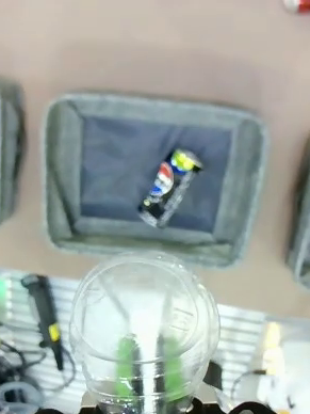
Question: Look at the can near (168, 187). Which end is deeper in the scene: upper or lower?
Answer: lower

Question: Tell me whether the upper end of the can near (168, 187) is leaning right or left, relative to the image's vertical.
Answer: right

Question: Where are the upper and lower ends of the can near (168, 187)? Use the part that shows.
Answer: (189, 151) and (148, 223)

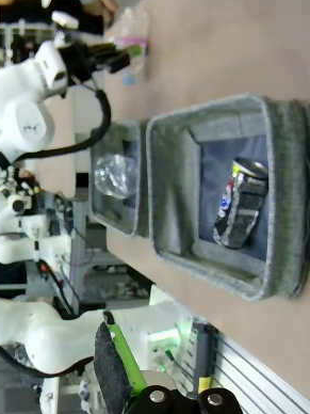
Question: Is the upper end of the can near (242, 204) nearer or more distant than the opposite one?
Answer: nearer

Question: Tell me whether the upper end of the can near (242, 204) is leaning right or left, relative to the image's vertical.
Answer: right

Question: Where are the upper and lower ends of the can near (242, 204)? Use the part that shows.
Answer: (256, 161) and (225, 247)

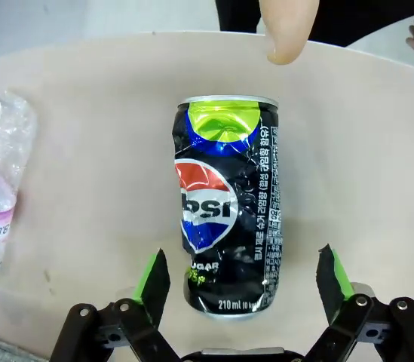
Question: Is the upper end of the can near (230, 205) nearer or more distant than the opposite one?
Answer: nearer

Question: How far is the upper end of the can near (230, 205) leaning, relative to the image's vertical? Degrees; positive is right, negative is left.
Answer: -3

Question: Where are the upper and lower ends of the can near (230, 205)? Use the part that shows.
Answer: (224, 94) and (236, 316)

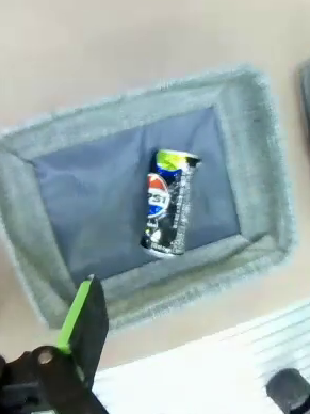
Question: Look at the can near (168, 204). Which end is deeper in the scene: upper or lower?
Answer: lower

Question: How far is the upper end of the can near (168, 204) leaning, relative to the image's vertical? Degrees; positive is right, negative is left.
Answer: 6

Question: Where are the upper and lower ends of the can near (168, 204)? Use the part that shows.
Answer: (174, 150) and (162, 258)

